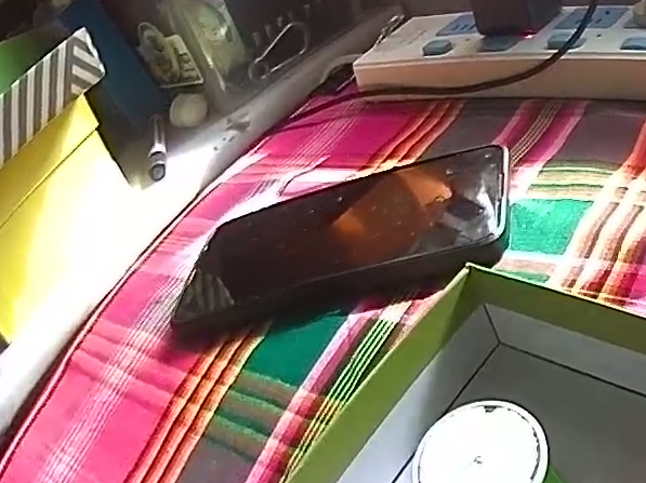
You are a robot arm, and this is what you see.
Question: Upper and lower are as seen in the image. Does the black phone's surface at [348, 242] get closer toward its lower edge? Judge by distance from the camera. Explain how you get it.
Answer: Normal (right, down, forward): x=-0.43, y=-0.75, z=-0.51
Result: Yes

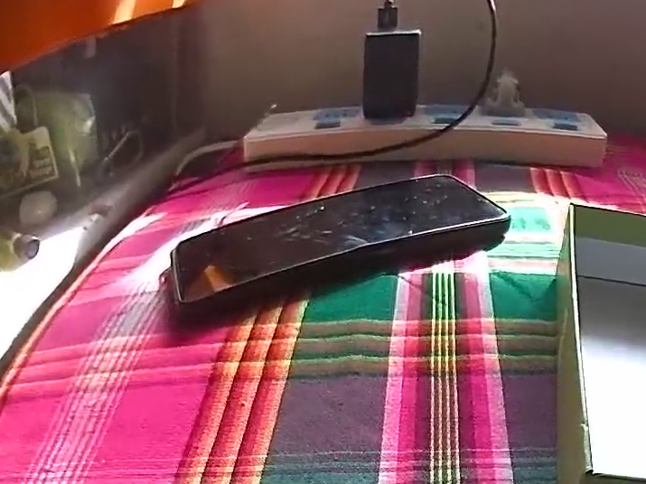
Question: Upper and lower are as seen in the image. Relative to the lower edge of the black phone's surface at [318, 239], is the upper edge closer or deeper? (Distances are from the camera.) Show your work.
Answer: Normal (right, down, forward): x=-0.12, y=-0.90, z=-0.43
Result: Deeper

